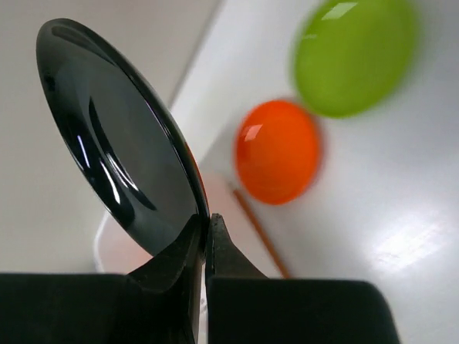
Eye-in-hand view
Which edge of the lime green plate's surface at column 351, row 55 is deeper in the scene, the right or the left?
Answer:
the left edge
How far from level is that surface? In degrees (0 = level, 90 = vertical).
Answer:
2°
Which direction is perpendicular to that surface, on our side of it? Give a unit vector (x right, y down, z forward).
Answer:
x=-0.69, y=0.02, z=-0.72
